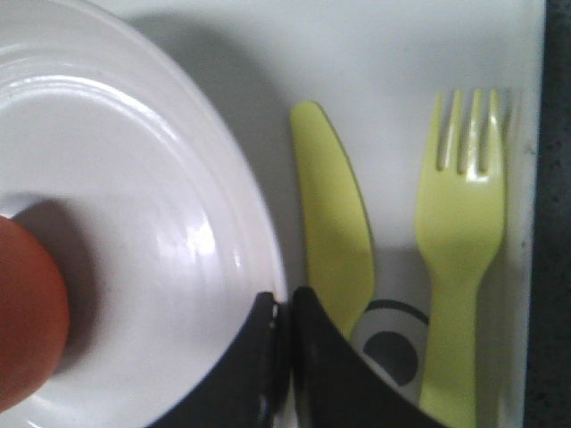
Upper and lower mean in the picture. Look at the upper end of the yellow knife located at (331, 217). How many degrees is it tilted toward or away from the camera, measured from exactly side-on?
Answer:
away from the camera by 9 degrees
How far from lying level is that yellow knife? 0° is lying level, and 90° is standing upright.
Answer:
2 degrees
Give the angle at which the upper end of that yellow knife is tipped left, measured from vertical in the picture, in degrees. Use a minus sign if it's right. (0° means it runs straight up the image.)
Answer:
9
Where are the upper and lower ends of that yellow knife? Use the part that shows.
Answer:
(313, 99) and (350, 338)
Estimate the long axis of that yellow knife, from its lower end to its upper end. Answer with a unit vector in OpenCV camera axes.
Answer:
[-0.13, -0.98, 0.17]
